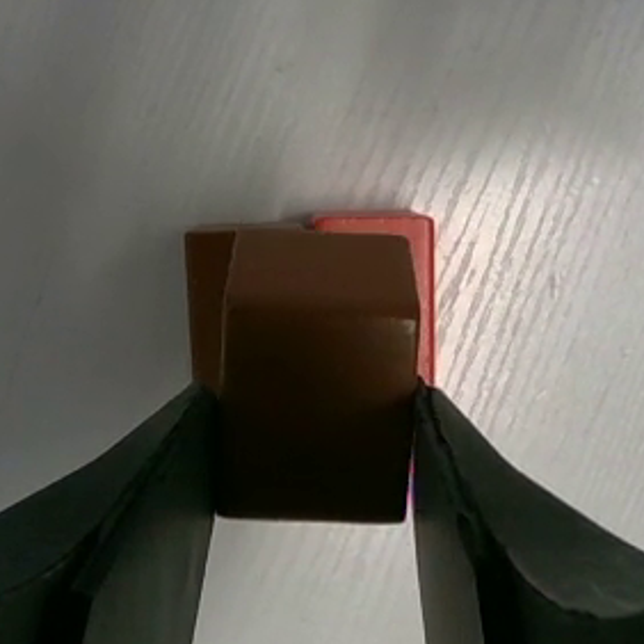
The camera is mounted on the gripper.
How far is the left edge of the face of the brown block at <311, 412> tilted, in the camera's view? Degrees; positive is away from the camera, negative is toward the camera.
1
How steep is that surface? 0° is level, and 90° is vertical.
6 degrees
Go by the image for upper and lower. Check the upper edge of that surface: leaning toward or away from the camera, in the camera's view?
toward
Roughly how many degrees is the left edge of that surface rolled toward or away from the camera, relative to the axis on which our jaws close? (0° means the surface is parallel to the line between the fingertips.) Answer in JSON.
{"direction": "toward", "degrees": 2}
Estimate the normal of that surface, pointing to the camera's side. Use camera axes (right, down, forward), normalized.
[-0.01, 0.26, -0.97]
